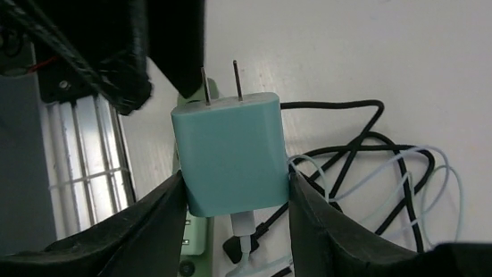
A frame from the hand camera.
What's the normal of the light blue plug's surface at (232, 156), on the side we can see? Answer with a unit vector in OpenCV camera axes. x=0.05, y=0.23, z=-0.97
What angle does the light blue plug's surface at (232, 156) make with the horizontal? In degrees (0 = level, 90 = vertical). 29 degrees
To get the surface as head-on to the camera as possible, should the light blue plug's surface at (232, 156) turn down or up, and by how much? turn it up by 16 degrees
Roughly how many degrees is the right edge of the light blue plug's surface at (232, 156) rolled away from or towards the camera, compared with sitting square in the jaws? away from the camera by 4 degrees
